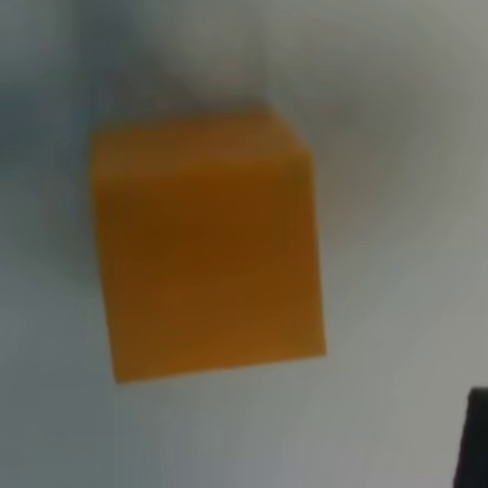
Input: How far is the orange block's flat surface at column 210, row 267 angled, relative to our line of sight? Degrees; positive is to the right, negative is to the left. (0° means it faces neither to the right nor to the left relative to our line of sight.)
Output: 6
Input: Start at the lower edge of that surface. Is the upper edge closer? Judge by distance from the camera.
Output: yes
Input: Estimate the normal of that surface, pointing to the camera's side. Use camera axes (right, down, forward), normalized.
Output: x=0.14, y=0.33, z=-0.93
